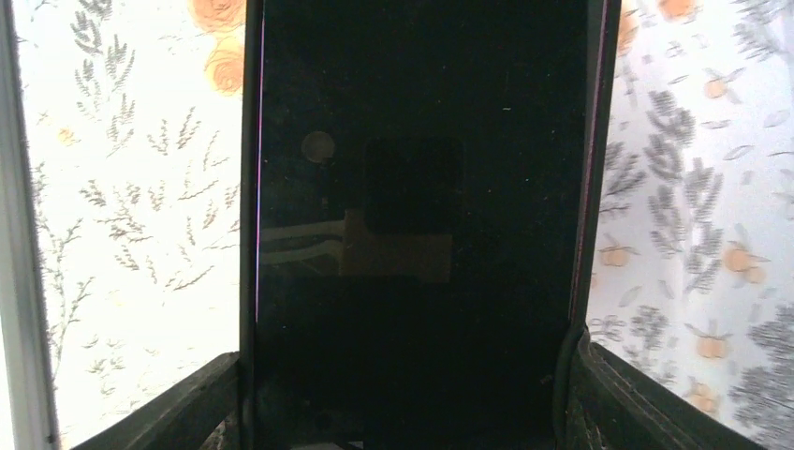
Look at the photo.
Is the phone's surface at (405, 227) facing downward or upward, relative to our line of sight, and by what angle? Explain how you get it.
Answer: Normal (right, down, forward): [0.03, 0.09, -1.00]
Result: 6 degrees down
